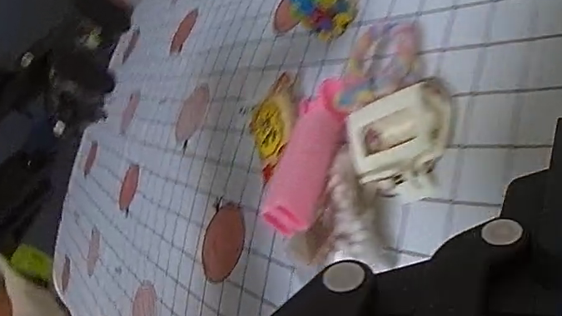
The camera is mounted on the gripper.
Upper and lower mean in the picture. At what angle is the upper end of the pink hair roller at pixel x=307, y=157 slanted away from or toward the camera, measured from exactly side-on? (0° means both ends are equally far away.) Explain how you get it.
Ends: upper x=336, y=79; lower x=283, y=235
Axis, lower to upper (right, down, forward): (0.31, -0.70, 0.65)
Result: Away by 43 deg

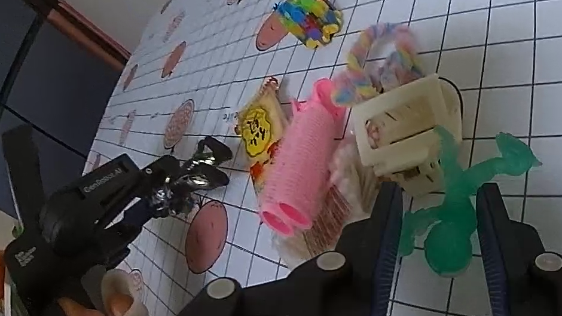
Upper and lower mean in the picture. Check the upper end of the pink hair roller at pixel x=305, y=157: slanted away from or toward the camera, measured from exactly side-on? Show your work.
Ends: upper x=330, y=79; lower x=284, y=236
Axis, lower to upper (right, down, forward): (0.26, -0.67, 0.70)
Result: Away

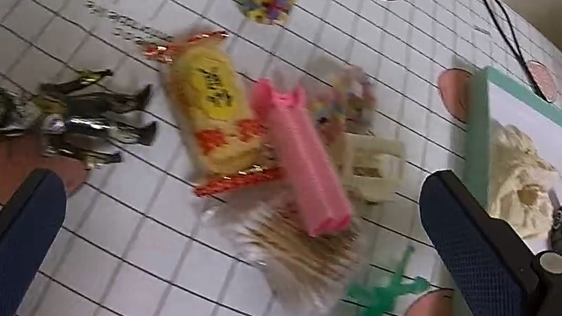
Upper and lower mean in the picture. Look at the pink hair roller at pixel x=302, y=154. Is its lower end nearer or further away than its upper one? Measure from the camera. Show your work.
Ends: lower x=334, y=234; upper x=270, y=75
Axis, upper to lower (right, down, forward): (0.29, 0.79, -0.55)
Result: Nearer

